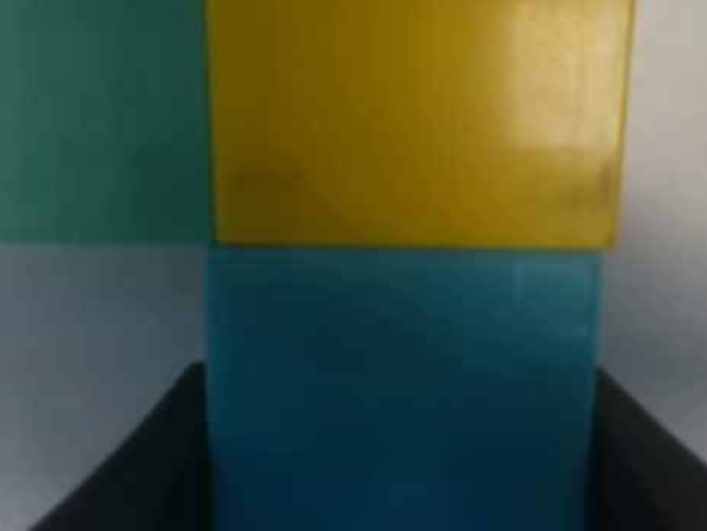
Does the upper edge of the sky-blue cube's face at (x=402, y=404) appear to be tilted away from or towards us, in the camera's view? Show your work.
Normal (right, down, forward): (-0.01, 0.33, -0.94)
Result: Towards us
